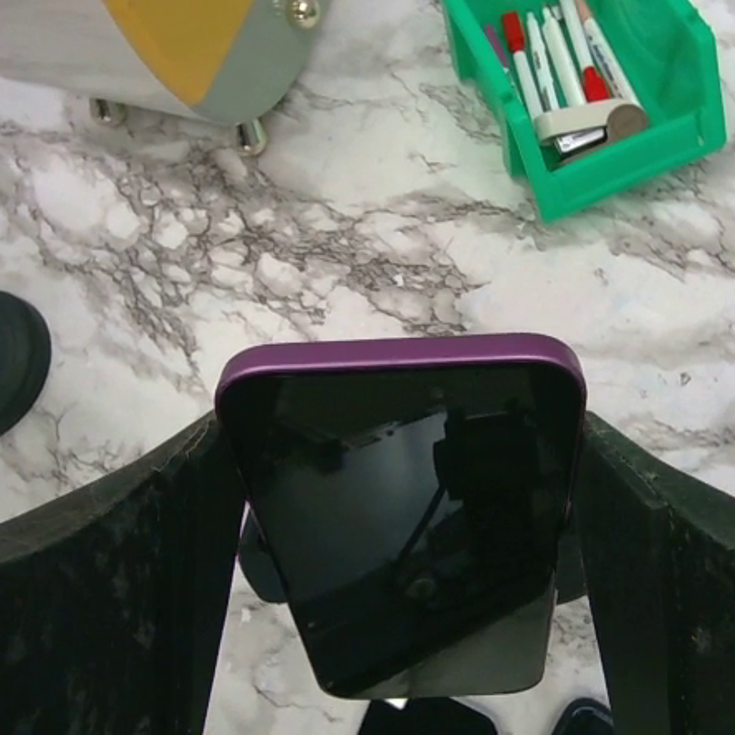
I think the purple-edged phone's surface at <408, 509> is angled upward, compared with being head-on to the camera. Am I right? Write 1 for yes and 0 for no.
0
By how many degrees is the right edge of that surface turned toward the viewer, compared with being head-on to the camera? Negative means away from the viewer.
0
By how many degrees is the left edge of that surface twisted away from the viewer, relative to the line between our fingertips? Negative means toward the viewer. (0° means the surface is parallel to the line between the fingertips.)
-2
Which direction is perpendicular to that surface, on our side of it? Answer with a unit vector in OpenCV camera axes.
x=-0.05, y=0.58, z=-0.81
